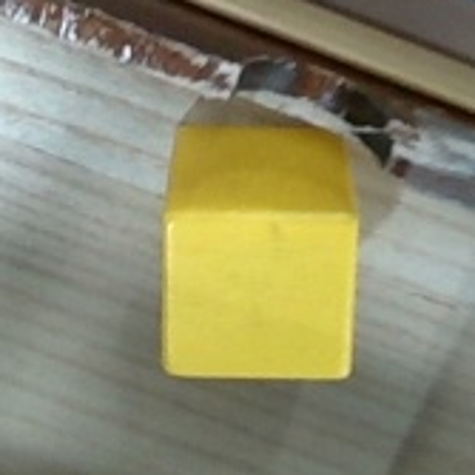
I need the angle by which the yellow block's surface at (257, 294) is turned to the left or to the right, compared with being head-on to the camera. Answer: left by 1 degree
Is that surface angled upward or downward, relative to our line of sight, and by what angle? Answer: down by 35 degrees
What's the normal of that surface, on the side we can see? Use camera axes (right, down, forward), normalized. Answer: [-0.04, 0.53, -0.85]
